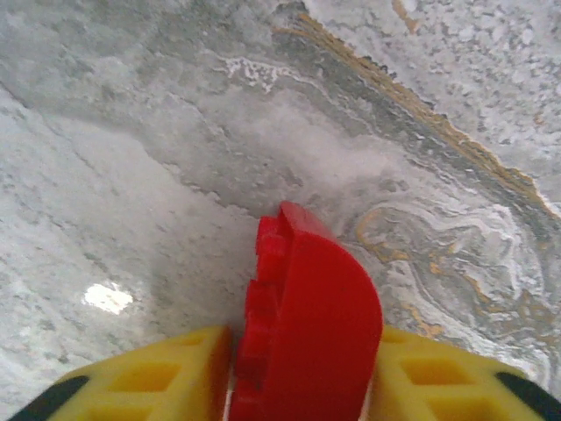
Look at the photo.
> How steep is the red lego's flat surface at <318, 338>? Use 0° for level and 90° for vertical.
2°.
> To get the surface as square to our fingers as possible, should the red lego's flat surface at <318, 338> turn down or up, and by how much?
Turn it 16° down.
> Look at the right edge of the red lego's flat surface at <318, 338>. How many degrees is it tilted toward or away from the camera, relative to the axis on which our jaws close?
5° away.
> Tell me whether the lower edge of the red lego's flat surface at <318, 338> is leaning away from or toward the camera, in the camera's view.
Away.
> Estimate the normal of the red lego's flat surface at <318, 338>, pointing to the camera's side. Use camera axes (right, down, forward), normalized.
x=0.06, y=0.16, z=-0.98
